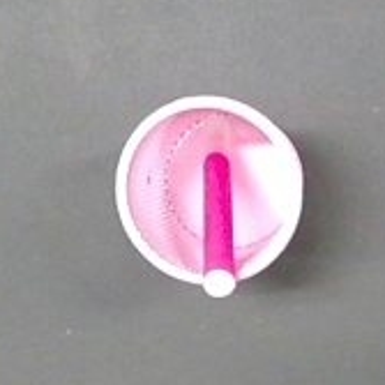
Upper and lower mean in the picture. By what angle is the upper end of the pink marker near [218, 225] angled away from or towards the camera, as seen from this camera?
Away by 51°.
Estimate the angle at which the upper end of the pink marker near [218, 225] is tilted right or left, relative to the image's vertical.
Left by 3°.
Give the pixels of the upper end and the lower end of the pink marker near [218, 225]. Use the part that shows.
[215, 153] and [221, 296]
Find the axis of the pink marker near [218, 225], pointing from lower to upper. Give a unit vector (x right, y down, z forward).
(0.00, -0.61, 0.79)
